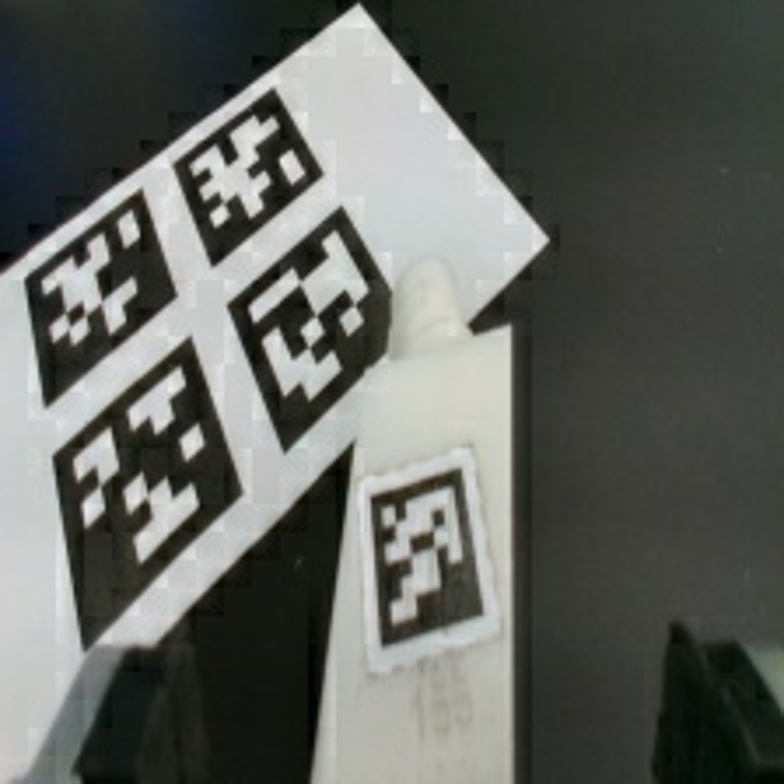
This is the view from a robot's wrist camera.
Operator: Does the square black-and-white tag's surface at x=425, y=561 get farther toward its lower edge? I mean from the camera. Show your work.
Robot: Normal (right, down, forward): [-0.13, -0.66, -0.74]
Result: no
